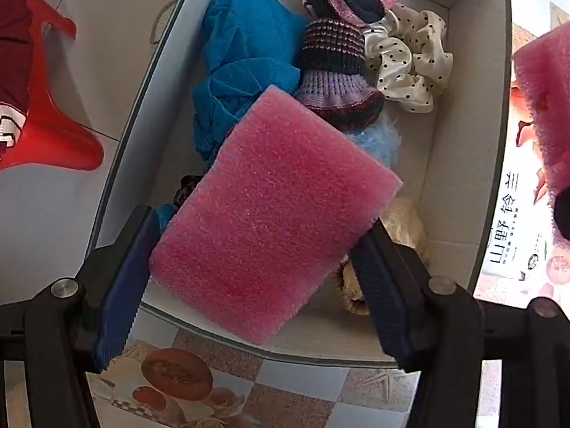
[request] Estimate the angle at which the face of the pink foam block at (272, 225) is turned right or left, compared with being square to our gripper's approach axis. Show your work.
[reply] Normal (right, down, forward): (0.00, 0.26, -0.96)
Fingers: (-0.09, -0.50, 0.86)
Result: 6 degrees left
